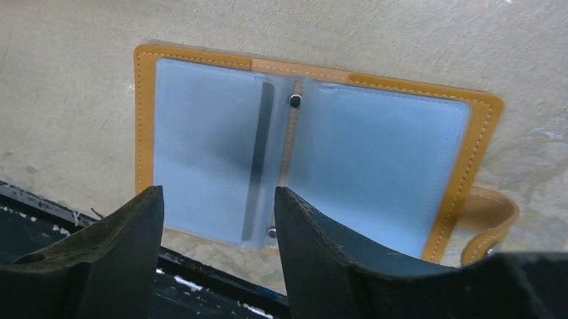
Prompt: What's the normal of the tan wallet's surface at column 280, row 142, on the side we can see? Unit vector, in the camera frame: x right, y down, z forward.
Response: (-0.15, 0.38, -0.91)

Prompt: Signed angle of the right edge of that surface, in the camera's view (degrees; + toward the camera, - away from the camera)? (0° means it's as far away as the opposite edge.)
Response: 9

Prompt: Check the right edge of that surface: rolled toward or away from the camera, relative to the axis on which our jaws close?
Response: Toward.

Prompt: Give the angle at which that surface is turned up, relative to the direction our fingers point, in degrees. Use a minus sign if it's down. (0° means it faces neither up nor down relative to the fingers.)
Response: 27

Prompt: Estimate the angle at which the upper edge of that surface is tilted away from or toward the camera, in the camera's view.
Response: Toward by 20 degrees.

